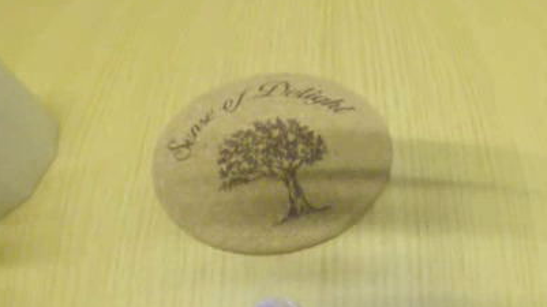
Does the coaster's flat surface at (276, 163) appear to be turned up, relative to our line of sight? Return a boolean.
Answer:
true
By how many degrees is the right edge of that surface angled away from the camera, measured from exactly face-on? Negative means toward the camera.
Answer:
-7
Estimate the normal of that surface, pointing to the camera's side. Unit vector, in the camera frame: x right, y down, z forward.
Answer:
[-0.11, -0.56, -0.82]
